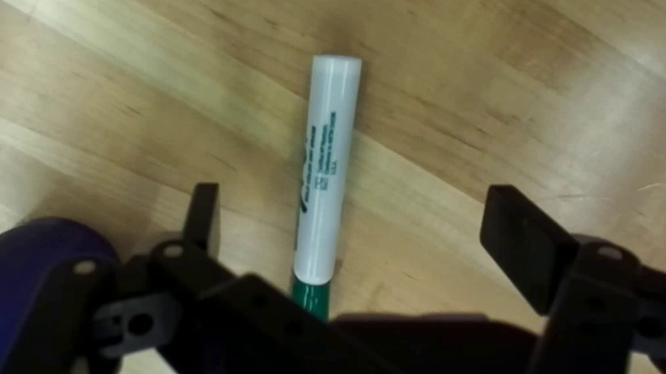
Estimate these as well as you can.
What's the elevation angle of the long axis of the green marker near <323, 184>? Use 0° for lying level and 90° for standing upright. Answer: 2 deg
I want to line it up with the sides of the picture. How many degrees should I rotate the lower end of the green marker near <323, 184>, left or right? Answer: turn it 6 deg right
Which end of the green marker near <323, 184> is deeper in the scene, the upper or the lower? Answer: the lower end
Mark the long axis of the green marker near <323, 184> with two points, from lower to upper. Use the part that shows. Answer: <308, 318> and <336, 55>
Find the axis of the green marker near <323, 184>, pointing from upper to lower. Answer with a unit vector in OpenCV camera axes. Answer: (-0.11, 0.94, 0.32)
